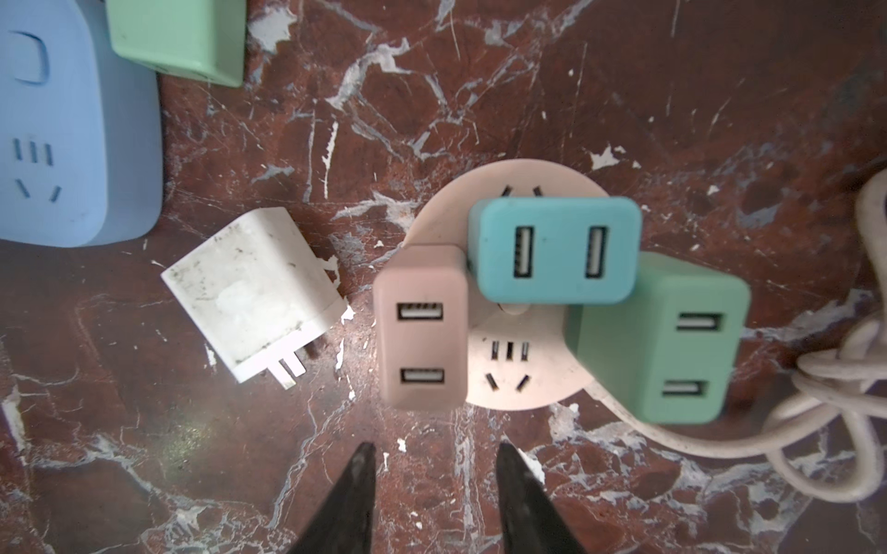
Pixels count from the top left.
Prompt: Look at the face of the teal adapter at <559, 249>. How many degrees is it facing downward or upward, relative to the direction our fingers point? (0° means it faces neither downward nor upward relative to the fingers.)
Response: 15° upward

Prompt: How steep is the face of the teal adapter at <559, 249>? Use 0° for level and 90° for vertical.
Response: 2°

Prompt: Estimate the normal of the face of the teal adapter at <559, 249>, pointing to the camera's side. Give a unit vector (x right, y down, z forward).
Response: (0.00, 0.20, -0.98)

